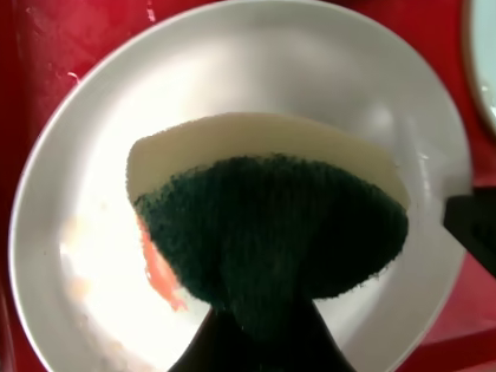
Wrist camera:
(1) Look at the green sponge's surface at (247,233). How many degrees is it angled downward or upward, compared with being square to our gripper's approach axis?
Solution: Up by 17°
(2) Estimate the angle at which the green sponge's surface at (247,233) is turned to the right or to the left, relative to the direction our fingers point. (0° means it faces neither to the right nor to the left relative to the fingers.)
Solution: Right by 7°
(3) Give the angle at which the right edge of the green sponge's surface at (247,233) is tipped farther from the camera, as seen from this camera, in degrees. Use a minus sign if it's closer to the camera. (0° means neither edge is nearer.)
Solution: 5
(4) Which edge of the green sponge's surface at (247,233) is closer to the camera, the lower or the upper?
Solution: Upper
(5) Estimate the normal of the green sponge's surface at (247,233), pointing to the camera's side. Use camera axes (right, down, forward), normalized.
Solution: (0.08, 0.23, -0.97)
